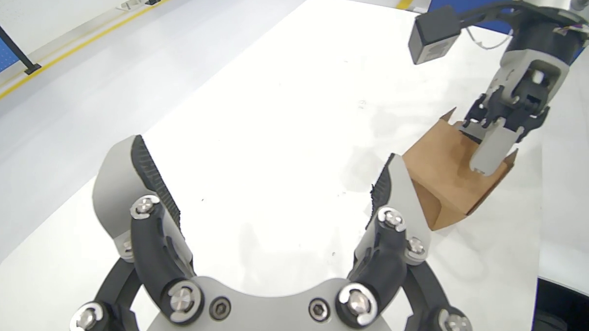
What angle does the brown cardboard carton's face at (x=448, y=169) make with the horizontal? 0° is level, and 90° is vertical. 10 deg
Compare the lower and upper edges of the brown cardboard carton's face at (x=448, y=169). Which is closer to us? lower
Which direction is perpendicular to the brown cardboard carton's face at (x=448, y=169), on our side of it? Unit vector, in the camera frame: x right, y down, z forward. (-0.10, -0.41, -0.91)
